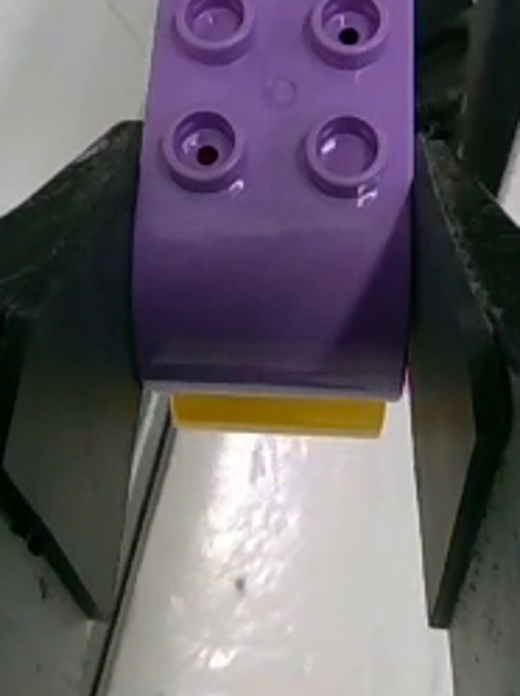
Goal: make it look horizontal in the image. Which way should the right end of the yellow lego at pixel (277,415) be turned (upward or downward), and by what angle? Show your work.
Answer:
Ends: right (386,421); left (168,409)
Result: Turn it 3 degrees up
